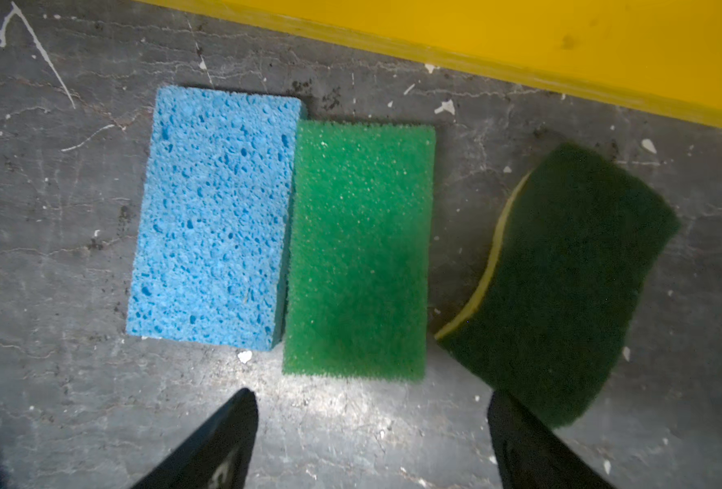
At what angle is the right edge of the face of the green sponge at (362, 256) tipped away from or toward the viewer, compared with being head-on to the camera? 4° toward.
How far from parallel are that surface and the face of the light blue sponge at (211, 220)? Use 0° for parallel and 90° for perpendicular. 1°.
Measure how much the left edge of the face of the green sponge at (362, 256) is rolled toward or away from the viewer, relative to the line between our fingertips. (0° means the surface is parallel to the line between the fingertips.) 2° away.
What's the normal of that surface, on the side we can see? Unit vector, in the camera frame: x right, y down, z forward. [-0.08, -0.03, -1.00]
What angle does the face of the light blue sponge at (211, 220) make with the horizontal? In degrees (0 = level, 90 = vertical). 0°.
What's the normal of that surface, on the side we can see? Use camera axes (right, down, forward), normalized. [-0.07, -0.02, -1.00]
